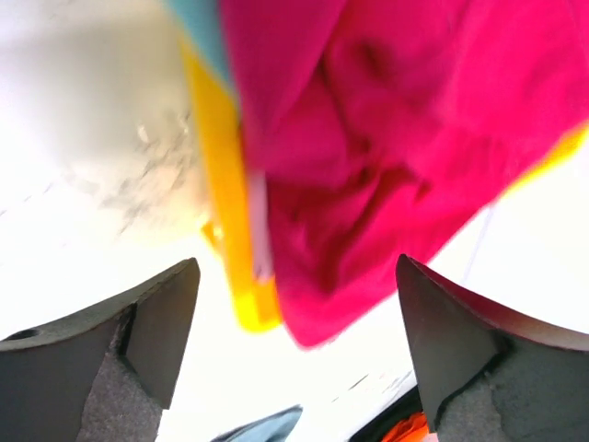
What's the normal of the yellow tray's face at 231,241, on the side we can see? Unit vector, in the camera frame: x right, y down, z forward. x=0.40, y=0.57, z=-0.71
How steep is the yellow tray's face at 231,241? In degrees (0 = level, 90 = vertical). 10 degrees
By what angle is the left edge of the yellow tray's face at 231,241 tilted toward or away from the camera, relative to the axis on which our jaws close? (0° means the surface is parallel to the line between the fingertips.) Toward by 24 degrees
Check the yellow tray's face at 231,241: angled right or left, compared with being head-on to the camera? Right
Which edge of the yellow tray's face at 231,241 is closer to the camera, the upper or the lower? Upper
